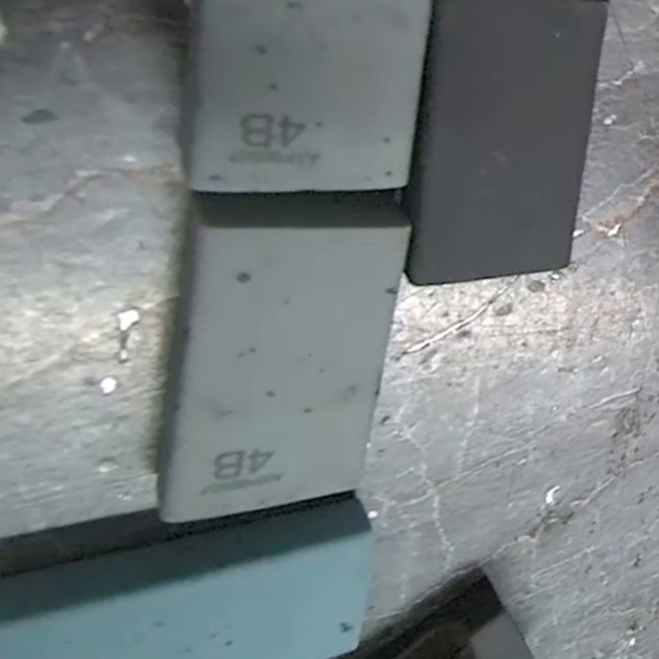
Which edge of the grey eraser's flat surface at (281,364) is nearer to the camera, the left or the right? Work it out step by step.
Normal (right, down, forward): (0.21, 0.53, -0.82)
Result: Left

